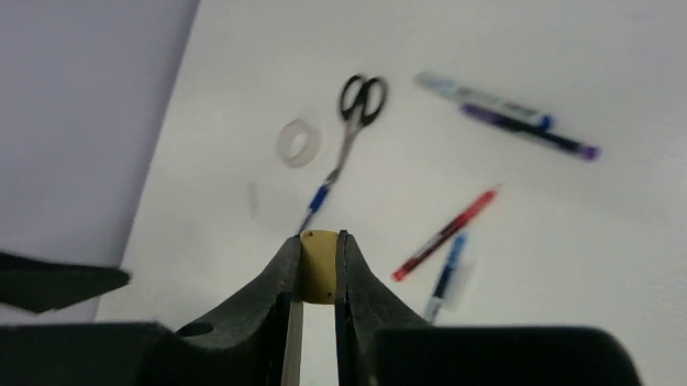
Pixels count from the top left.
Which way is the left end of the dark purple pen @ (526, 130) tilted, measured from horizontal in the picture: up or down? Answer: up
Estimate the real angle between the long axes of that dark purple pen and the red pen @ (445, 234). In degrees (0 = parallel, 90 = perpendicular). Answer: 69°
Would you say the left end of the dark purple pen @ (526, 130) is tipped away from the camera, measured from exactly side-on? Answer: yes
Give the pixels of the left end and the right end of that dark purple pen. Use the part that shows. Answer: (460, 106) and (597, 156)
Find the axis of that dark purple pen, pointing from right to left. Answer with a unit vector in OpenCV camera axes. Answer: x=-0.63, y=-0.42, z=0.65
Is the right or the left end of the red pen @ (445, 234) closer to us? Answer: the right end
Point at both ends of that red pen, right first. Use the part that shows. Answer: (498, 187) and (394, 279)
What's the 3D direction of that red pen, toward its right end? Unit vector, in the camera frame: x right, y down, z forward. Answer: x=0.65, y=-0.67, z=-0.36
